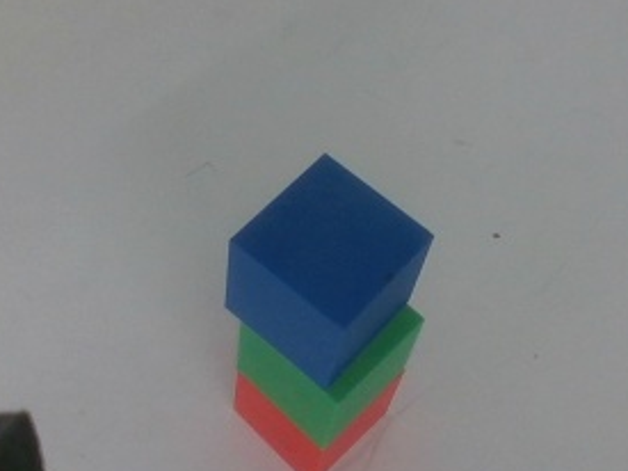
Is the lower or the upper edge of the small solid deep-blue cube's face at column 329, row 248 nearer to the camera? lower
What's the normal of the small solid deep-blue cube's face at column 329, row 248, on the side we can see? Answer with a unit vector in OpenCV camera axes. (0.05, -0.47, -0.88)
